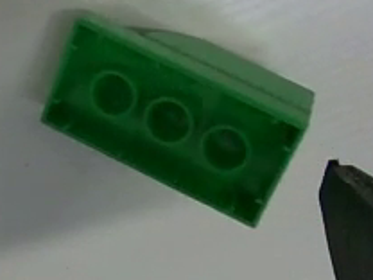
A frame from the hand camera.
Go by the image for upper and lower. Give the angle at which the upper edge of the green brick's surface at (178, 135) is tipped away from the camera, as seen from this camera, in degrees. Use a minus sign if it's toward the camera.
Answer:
-17
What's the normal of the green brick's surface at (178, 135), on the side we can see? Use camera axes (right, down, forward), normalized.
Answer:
[-0.16, 0.29, -0.94]
